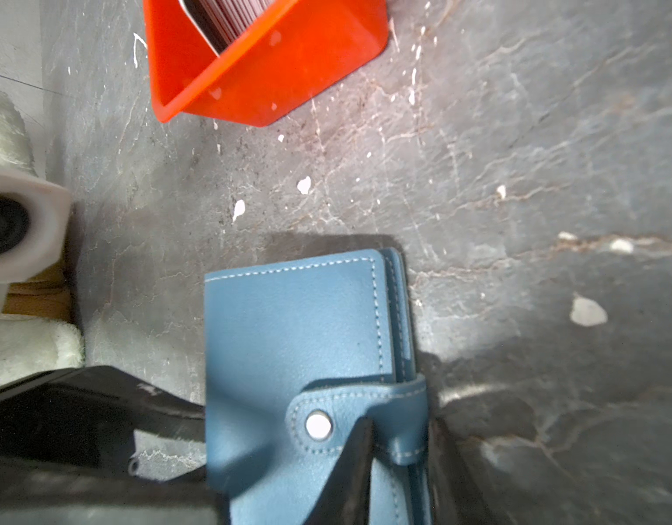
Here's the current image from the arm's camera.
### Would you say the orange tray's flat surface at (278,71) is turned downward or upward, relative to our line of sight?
Downward

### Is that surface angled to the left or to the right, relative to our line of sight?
To the right

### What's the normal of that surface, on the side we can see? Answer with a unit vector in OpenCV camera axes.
[0.28, 0.96, 0.09]

